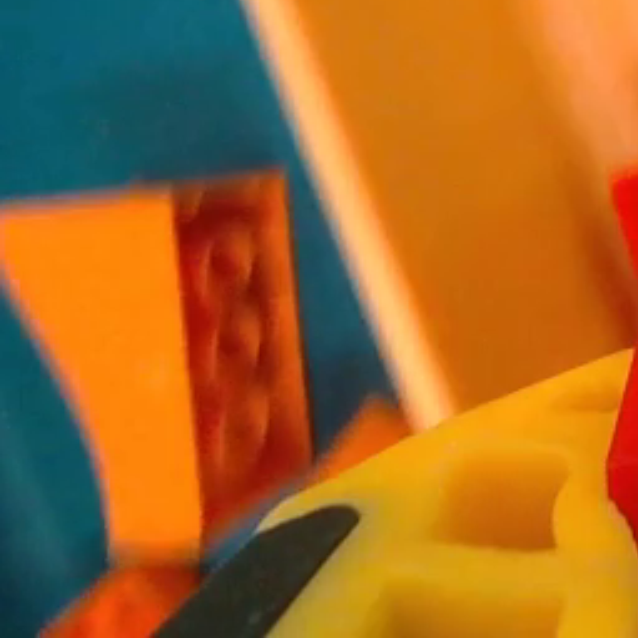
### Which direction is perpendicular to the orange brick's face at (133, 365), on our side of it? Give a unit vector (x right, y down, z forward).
(-0.55, 0.25, -0.80)

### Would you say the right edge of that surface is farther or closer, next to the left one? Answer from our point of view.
Closer

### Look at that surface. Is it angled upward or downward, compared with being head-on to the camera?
Downward

